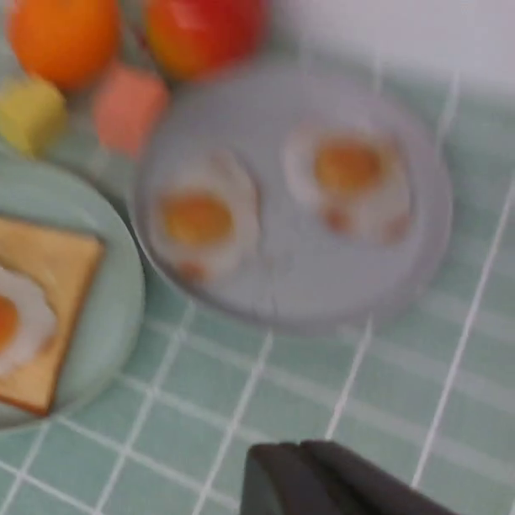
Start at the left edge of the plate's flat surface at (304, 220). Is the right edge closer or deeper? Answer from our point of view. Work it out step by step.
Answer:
Normal (right, down, forward): x=0.15, y=-0.39, z=-0.91
Result: Deeper.
